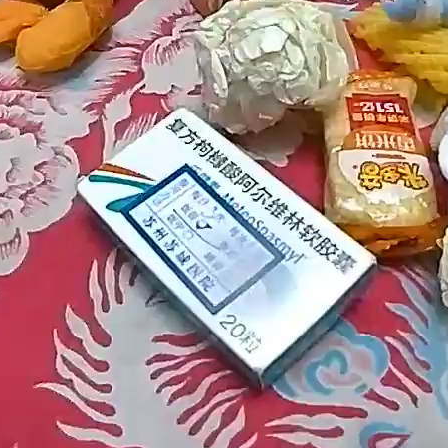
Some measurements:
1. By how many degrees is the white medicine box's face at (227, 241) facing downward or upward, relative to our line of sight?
up by 29 deg
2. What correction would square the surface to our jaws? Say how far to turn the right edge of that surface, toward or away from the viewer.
turn it away from the viewer by 7 deg
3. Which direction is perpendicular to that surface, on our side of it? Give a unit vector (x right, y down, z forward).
x=-0.09, y=-0.50, z=-0.86
